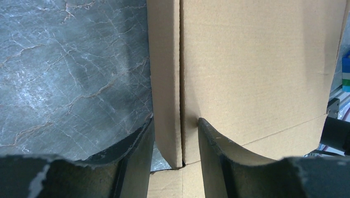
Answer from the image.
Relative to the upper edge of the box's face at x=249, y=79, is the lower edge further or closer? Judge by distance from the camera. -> further
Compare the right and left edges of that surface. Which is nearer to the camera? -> left
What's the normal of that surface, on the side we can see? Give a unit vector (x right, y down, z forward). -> [0.47, 0.20, -0.86]
